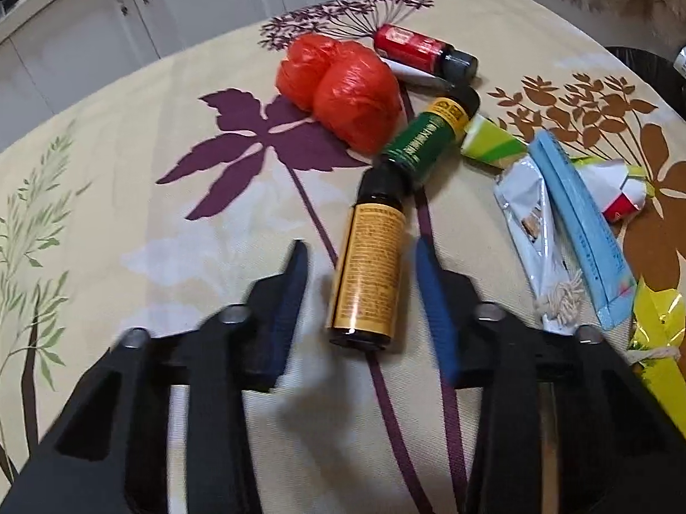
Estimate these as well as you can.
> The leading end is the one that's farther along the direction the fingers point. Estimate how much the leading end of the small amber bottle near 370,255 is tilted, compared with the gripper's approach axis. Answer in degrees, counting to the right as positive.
11
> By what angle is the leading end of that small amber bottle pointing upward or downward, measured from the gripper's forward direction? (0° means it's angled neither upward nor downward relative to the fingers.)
Up by 35 degrees.
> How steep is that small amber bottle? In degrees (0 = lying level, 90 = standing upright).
0 degrees.
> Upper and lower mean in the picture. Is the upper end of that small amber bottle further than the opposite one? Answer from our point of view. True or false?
True.
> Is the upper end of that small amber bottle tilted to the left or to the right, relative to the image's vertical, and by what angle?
Right by 9 degrees.
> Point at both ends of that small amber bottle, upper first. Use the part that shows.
384,160 and 355,349
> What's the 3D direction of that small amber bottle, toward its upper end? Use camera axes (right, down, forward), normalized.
[0.18, -0.90, 0.41]
